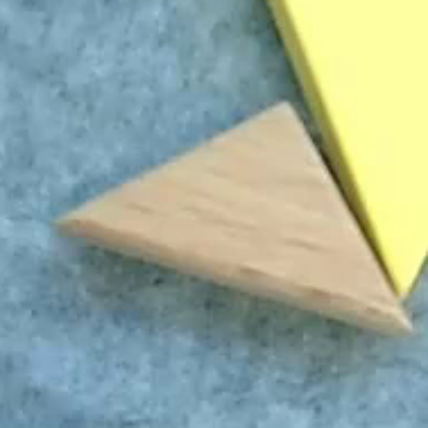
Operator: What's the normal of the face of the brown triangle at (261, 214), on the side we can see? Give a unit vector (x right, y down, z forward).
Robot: x=0.04, y=-0.28, z=-0.96
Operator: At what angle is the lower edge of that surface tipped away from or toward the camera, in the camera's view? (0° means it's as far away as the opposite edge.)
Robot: 16 degrees toward
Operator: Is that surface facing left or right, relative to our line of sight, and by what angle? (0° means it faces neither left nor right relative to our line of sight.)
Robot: 5 degrees right
